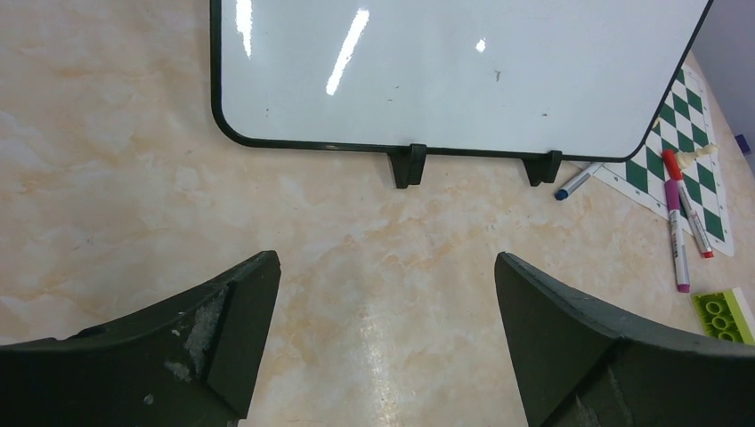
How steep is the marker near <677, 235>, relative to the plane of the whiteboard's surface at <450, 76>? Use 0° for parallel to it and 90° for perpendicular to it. 41 degrees
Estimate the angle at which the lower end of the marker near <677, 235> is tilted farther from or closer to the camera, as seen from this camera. 26 degrees closer to the camera
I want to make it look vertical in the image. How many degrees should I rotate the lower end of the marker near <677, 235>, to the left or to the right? turn it 7 degrees to the left
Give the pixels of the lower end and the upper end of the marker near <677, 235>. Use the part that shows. <683, 292> and <670, 179>
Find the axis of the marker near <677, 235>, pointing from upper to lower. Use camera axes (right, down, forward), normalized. (-0.23, 0.87, -0.43)
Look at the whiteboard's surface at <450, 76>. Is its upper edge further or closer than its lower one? closer
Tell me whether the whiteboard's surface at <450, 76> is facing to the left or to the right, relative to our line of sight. to the right
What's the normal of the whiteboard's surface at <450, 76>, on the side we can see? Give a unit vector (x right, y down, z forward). (0.38, 0.45, -0.81)
